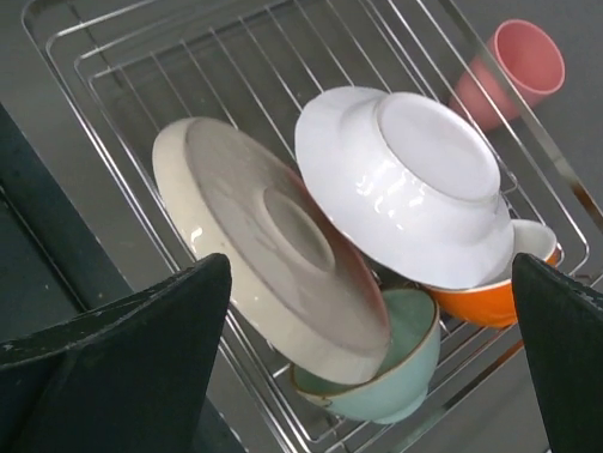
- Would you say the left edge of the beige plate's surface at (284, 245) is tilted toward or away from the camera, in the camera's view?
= toward the camera
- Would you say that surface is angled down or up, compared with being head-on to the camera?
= up
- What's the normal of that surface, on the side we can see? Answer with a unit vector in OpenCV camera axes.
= [0.72, -0.56, -0.41]
